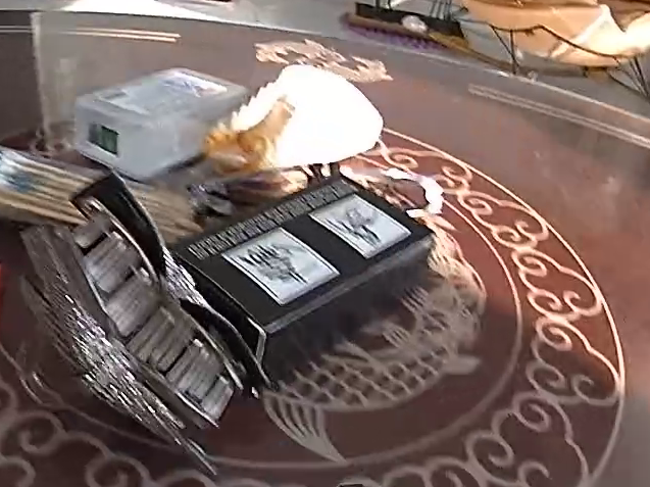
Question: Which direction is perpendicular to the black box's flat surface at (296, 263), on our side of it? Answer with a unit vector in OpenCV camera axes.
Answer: (0.19, -0.79, -0.58)

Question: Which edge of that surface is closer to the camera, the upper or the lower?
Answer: The lower edge

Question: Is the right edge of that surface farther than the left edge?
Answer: Yes

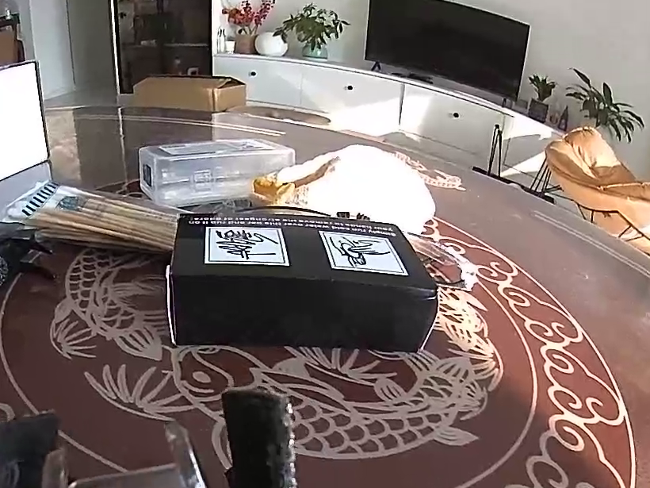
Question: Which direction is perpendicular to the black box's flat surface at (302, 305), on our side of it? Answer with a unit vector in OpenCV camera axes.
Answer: (0.16, 0.47, -0.87)

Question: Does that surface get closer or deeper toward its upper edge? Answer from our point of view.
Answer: Closer

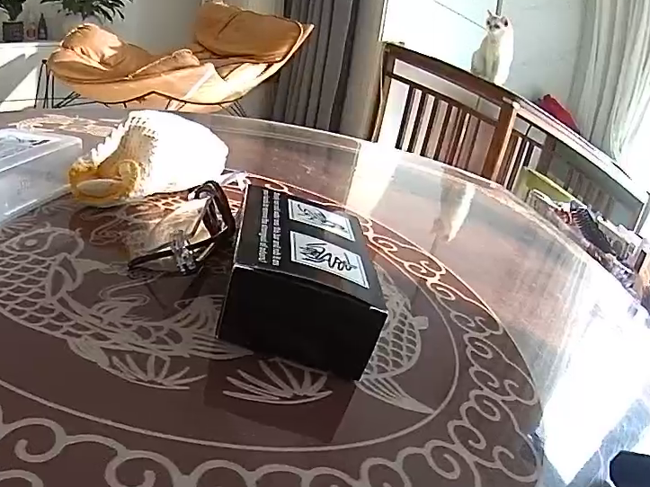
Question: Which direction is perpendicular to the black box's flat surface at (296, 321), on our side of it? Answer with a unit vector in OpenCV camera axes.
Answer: (0.03, 0.40, -0.92)

